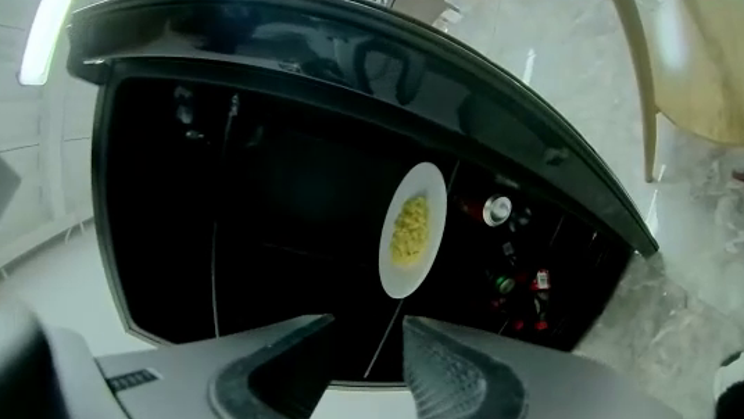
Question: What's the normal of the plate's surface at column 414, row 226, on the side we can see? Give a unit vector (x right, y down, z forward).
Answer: x=-0.94, y=-0.22, z=-0.27

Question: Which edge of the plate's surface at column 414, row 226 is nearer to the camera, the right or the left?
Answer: the right edge

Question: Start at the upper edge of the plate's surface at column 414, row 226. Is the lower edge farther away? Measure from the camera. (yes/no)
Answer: no

